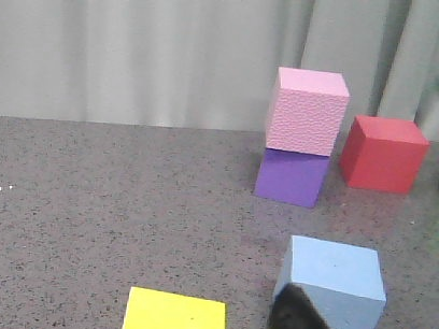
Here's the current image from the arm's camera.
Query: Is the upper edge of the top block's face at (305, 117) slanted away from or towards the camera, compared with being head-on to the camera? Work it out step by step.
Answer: Normal (right, down, forward): [-0.08, 0.45, -0.89]
Result: towards
